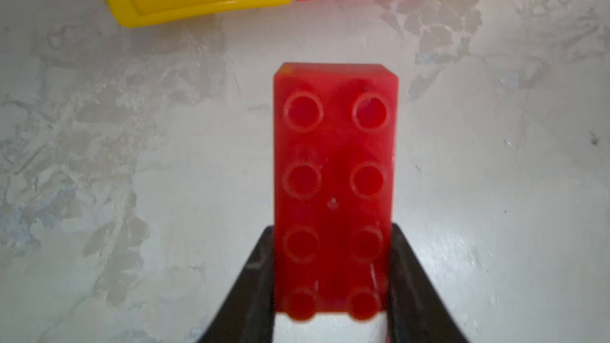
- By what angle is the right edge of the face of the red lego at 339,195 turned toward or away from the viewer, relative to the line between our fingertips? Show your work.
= Normal (right, down, forward): (-0.04, 0.39, -0.92)
Line between the fingertips: (1.00, 0.01, -0.07)
Result: 2° away
